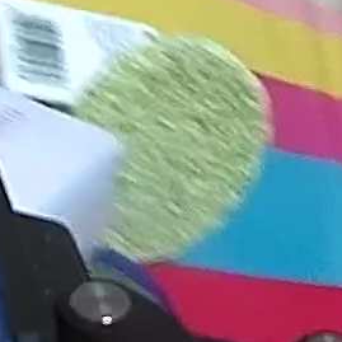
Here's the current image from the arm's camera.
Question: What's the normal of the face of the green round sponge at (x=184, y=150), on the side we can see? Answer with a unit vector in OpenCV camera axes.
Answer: [0.55, 0.46, -0.70]

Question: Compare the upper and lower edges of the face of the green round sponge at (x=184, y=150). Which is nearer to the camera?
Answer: Upper

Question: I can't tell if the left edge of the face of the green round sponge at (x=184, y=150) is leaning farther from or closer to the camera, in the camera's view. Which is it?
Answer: Closer

